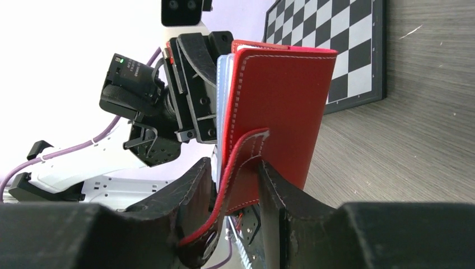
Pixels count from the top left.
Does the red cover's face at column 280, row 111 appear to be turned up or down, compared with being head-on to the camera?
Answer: down
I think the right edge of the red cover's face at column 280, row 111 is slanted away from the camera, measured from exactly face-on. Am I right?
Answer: yes
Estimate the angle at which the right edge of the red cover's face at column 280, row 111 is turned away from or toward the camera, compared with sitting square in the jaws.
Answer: away from the camera by 22°
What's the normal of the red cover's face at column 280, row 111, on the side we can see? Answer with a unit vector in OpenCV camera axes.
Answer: x=0.38, y=0.43, z=-0.82
